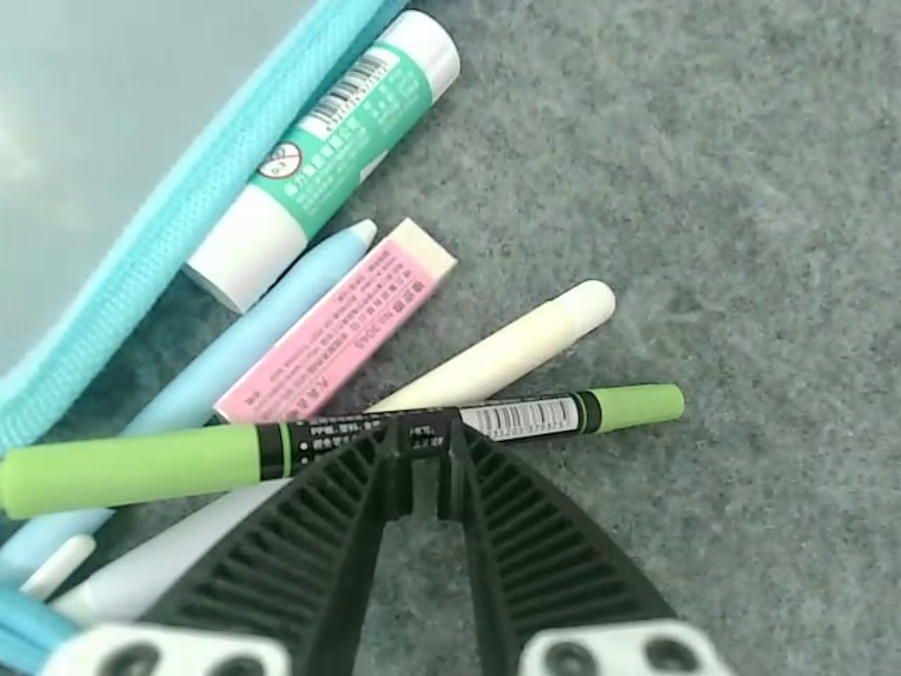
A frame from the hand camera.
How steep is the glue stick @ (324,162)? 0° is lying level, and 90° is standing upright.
2 deg
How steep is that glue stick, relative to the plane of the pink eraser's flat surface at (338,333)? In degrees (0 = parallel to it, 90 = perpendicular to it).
0 deg
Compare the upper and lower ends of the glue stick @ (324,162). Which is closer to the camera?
Lower
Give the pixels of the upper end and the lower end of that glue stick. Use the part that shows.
(444,28) and (208,292)
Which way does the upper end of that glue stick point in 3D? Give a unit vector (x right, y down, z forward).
[0.56, -0.78, 0.29]
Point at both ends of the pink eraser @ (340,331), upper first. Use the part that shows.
(433,235) and (240,433)
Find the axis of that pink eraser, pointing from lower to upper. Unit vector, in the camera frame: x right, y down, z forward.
[0.64, -0.71, 0.29]
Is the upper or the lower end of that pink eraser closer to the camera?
Lower
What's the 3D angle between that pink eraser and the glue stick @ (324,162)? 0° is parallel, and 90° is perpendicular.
6 deg
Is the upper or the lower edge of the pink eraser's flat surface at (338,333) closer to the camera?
Lower
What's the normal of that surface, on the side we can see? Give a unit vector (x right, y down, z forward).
[0.23, -0.19, -0.95]
